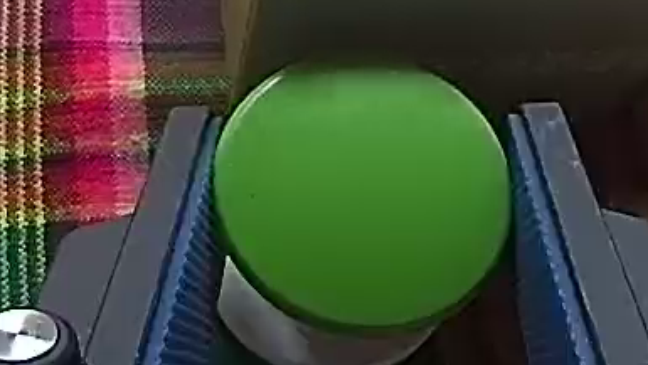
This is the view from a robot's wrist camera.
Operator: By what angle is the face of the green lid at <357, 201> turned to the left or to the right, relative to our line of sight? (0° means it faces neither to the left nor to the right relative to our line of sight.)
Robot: Right by 5°
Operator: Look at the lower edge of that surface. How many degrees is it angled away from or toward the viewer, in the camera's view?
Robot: Toward by 23°
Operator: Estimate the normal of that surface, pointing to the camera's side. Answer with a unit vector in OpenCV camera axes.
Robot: x=0.05, y=-0.40, z=-0.91
